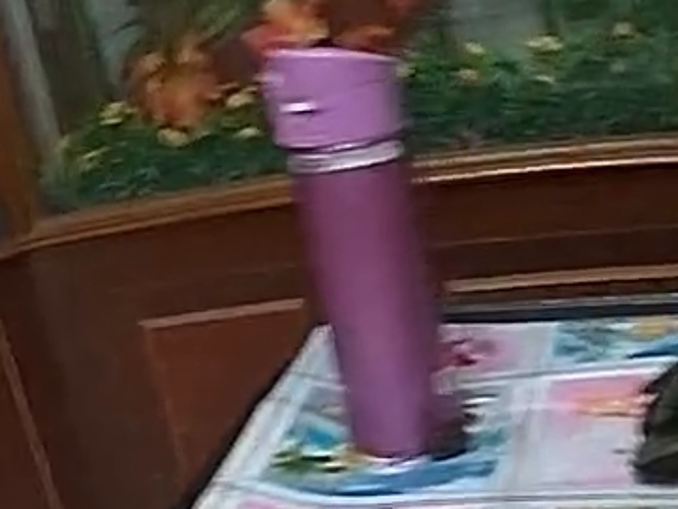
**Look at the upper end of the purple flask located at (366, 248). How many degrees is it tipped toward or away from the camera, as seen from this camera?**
16 deg toward

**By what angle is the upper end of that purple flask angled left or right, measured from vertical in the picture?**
12 deg left

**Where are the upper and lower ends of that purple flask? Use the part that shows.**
(319, 39) and (409, 459)

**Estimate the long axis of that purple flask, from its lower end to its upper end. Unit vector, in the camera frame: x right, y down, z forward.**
[-0.20, -0.94, -0.26]

